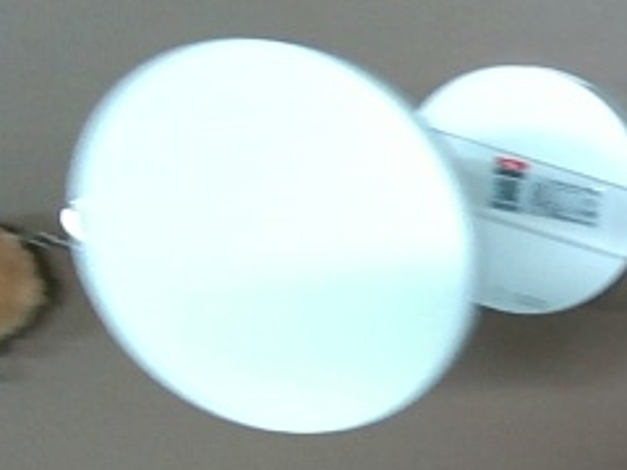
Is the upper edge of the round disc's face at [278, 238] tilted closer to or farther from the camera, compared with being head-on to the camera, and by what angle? closer by 11°
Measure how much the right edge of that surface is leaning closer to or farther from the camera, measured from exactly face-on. closer by 27°
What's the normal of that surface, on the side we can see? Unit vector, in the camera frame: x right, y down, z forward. (-0.42, 0.17, -0.89)
